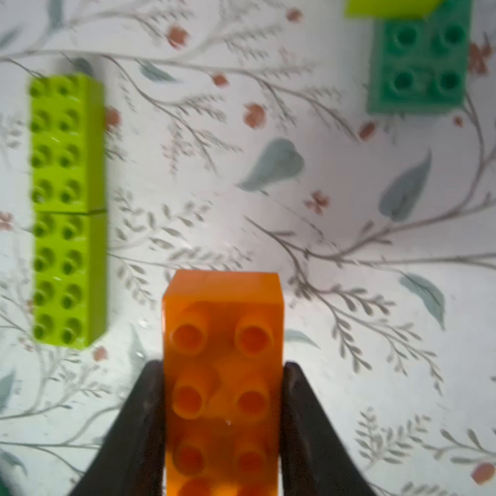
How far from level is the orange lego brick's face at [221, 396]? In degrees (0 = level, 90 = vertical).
13 degrees
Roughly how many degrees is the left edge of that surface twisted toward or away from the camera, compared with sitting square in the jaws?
1 degree toward
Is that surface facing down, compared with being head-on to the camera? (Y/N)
Y
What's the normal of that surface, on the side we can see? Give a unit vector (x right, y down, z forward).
x=0.09, y=0.23, z=-0.97
